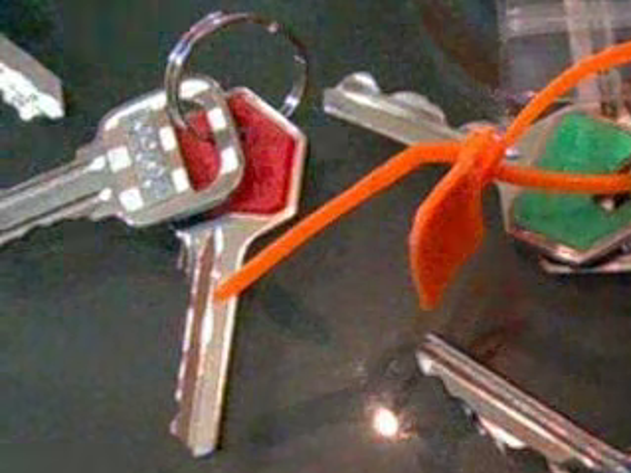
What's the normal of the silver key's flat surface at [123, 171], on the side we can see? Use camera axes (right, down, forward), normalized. [-0.47, -0.22, -0.85]
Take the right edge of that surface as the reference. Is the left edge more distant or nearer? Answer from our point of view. More distant.
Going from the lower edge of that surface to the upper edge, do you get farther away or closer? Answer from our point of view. Farther away.
